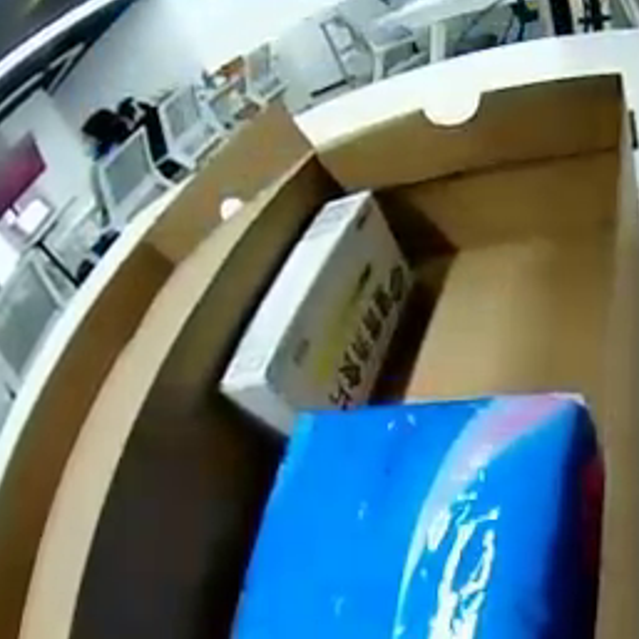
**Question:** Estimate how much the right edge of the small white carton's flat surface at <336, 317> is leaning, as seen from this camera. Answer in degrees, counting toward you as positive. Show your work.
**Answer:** Normal (right, down, forward): (0.76, -0.17, -0.63)
Result: -52

